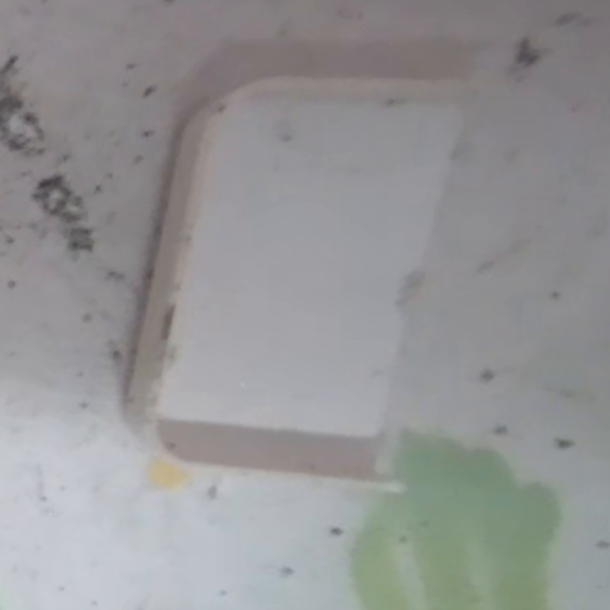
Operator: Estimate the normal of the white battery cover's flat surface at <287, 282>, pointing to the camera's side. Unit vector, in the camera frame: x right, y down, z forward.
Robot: x=0.46, y=0.08, z=-0.89
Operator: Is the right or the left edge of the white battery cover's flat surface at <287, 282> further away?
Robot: The right edge.
